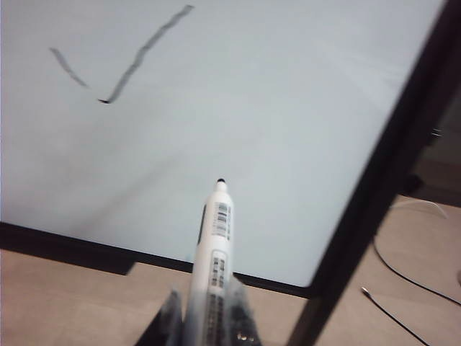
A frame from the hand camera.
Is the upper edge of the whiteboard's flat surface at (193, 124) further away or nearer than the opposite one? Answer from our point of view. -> nearer
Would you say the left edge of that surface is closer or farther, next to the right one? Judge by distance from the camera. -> farther
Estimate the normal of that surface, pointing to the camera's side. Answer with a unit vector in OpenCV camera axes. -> x=-0.12, y=0.46, z=-0.88
